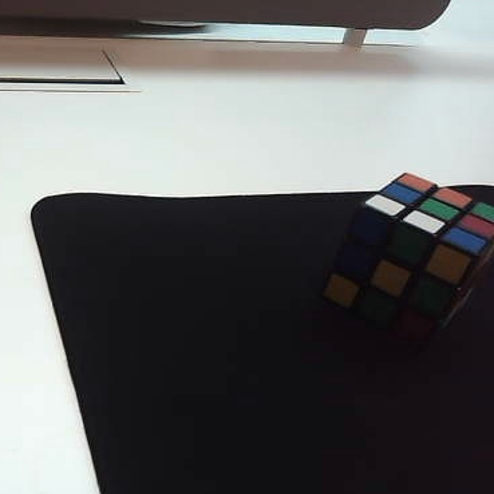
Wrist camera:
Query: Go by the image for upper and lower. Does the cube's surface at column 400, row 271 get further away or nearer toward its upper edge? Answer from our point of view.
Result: Nearer
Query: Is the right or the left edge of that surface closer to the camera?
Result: Right
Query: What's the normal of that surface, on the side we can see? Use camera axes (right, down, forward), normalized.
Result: x=-0.50, y=0.32, z=-0.80
